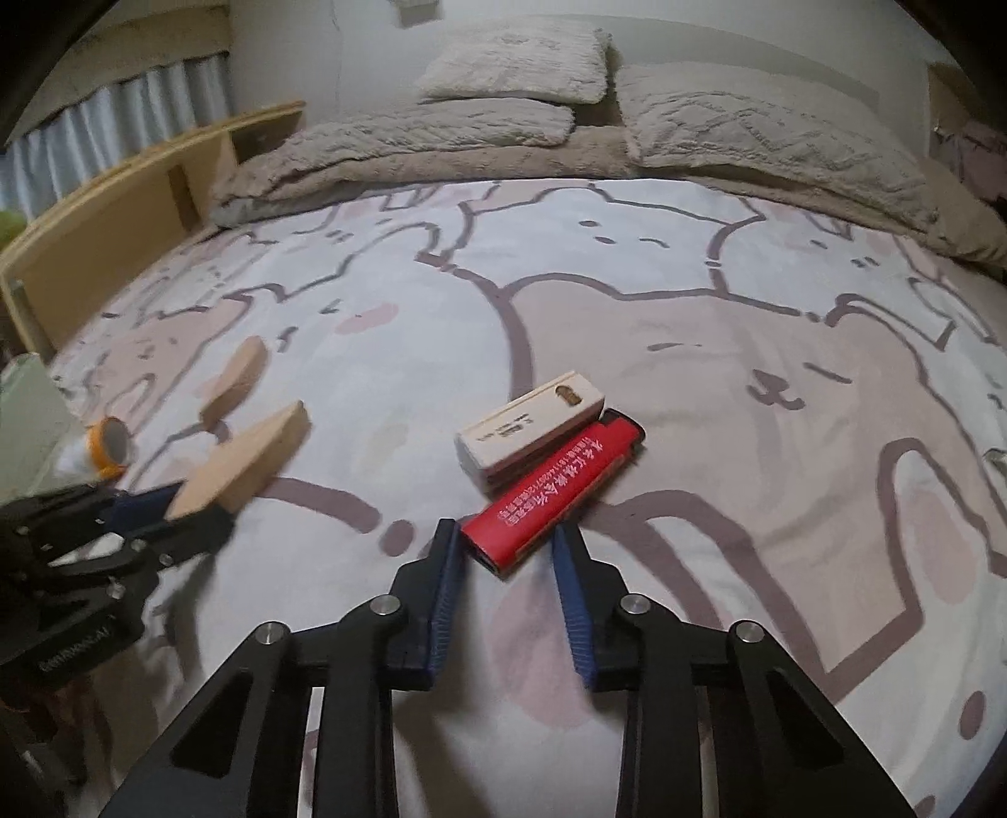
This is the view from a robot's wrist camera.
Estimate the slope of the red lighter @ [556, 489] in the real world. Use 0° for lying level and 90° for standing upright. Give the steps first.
Ends: right [633, 417]; left [476, 558]
Axis, left to right (right, down, forward): (0.73, -0.51, 0.45)
Up: (-0.12, -0.72, -0.68)
Result: 1°

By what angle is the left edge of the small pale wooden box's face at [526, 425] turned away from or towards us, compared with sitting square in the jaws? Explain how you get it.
Normal (right, down, forward): (-0.01, -0.62, -0.79)
Line between the fingertips: (1.00, 0.00, -0.01)
Result: 0°

